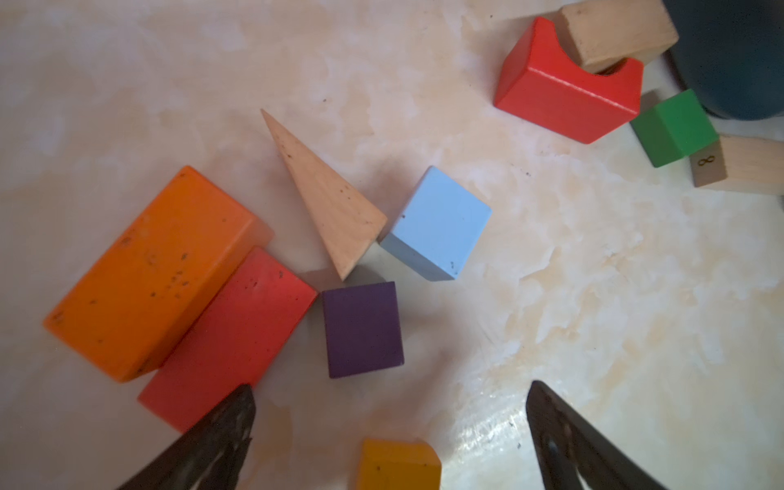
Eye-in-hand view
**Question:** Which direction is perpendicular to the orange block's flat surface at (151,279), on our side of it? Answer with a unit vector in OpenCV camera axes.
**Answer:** (0.19, -0.12, -0.97)

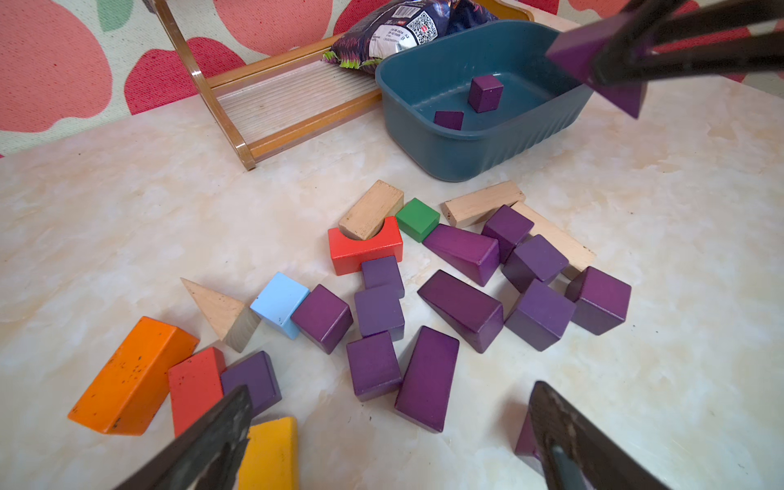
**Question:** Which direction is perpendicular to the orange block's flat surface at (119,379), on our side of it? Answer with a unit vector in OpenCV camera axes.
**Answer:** (0.02, -0.55, -0.83)

